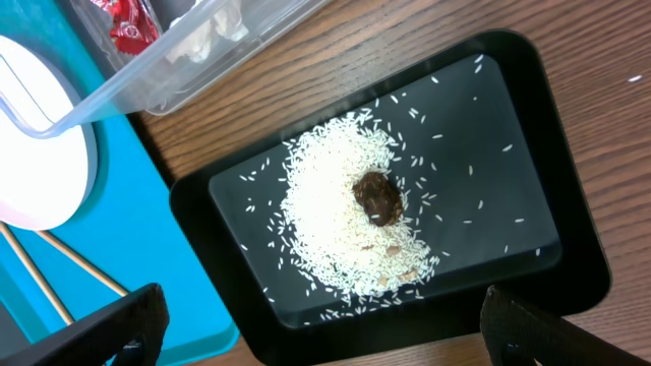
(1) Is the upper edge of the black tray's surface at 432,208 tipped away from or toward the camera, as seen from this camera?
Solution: Toward the camera.
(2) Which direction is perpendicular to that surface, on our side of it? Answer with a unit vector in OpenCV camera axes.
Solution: [-0.23, 0.28, -0.93]
